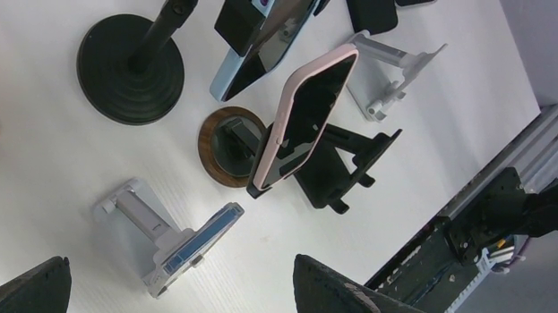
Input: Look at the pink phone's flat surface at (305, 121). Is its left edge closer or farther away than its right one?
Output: Closer
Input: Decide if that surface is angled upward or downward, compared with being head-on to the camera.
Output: Down
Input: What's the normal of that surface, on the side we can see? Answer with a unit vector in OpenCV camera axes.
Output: (0.69, 0.64, -0.34)
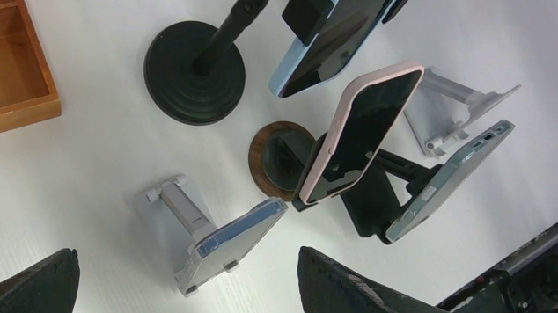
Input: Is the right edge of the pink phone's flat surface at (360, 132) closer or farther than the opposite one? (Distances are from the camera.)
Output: Farther
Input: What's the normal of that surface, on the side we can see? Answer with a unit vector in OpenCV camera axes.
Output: (0.57, 0.66, -0.49)
